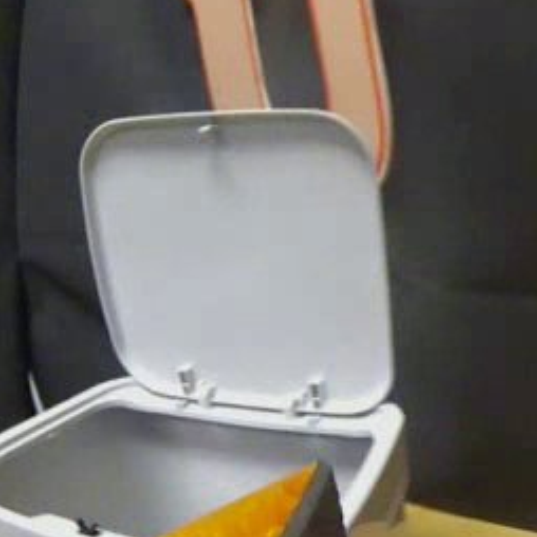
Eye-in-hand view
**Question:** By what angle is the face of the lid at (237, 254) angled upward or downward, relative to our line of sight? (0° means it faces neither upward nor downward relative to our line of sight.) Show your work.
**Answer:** Normal (right, down, forward): (-0.33, 0.33, -0.89)
Result: Downward by 19°.

